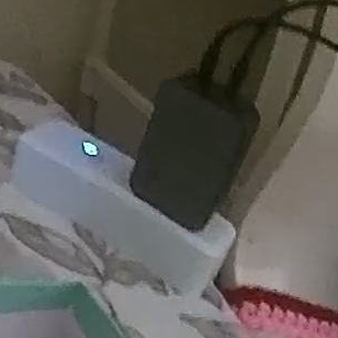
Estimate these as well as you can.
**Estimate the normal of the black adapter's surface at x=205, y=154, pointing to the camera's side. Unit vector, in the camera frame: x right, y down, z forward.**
x=-0.32, y=0.31, z=-0.90

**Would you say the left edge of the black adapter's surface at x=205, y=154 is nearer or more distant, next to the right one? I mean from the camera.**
more distant

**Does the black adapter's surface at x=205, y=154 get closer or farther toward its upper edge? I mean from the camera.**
closer

